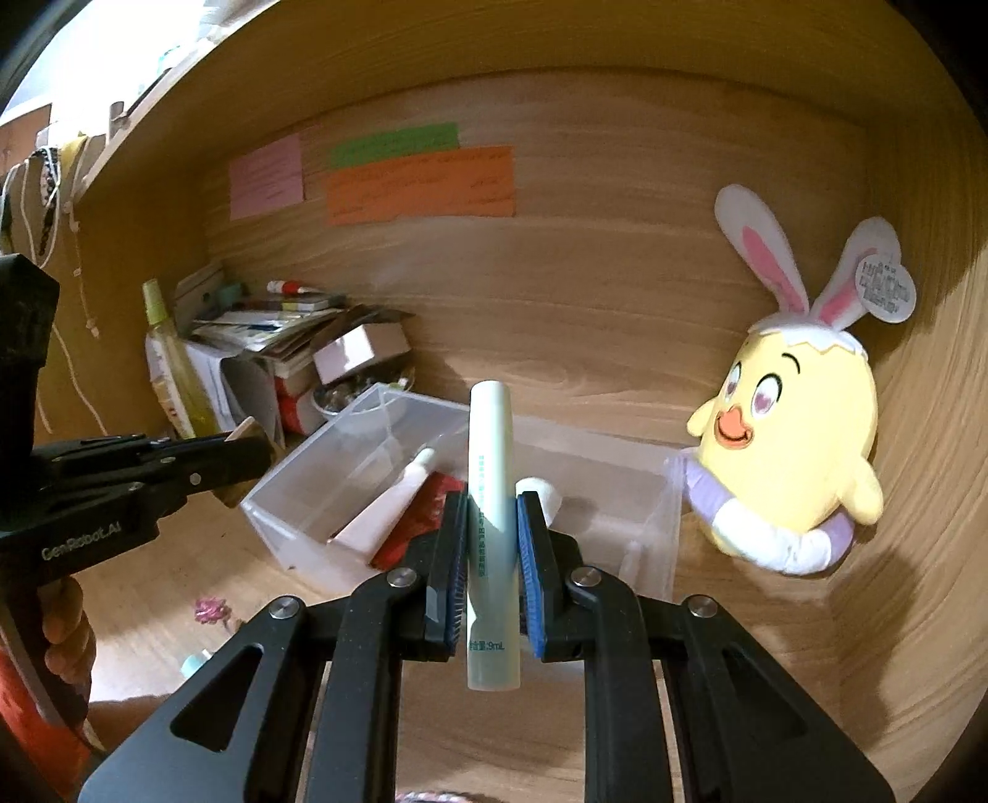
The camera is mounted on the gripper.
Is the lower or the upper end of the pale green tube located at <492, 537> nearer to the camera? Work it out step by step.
Ends: upper <488, 381>; lower <496, 690>
Axis, lower to upper (right, down, forward): (-0.03, -0.81, 0.58)
Result: lower
